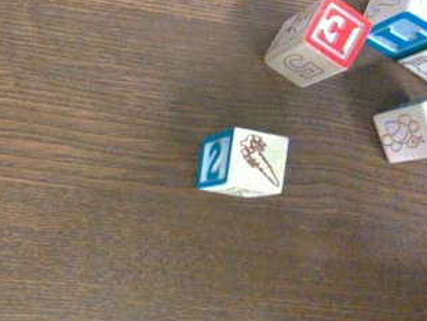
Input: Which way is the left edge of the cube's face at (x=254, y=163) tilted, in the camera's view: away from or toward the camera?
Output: Toward.
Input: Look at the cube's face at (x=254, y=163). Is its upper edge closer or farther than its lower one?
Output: Farther.
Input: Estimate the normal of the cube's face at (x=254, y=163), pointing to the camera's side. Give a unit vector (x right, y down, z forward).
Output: [0.51, -0.13, -0.85]
